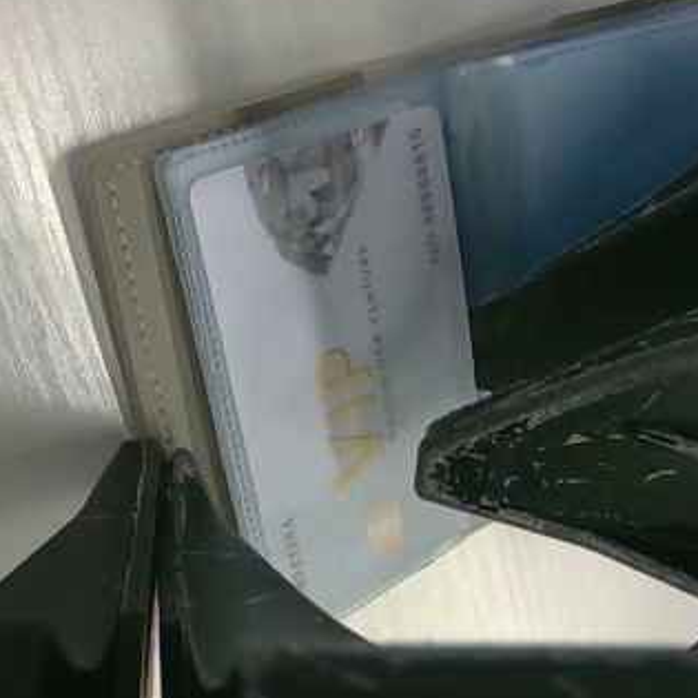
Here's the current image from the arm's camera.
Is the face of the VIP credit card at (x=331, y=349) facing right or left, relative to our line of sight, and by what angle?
37° right
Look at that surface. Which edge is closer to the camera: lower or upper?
The upper edge
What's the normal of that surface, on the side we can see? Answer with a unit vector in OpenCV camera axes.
[0.61, 0.18, -0.77]
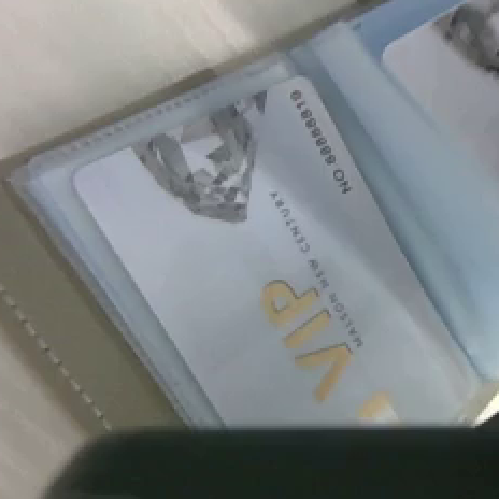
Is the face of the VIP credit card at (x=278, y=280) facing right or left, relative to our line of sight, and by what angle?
17° right
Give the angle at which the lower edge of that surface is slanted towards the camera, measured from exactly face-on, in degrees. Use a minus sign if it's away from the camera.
-3
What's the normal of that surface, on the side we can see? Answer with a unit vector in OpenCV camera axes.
[0.27, 0.02, -0.96]
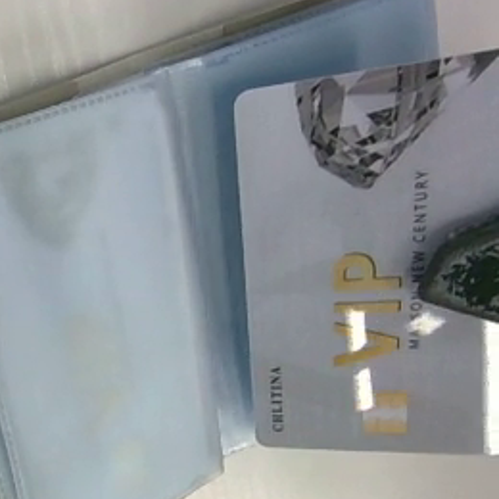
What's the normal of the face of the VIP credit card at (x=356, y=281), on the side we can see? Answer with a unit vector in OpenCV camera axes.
[-0.11, 0.21, -0.97]
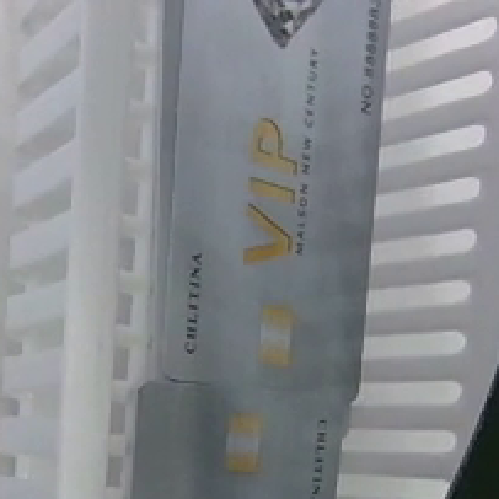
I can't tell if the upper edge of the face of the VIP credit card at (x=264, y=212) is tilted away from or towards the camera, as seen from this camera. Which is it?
Away from the camera
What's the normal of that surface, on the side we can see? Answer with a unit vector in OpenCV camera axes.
[0.50, -0.23, -0.84]
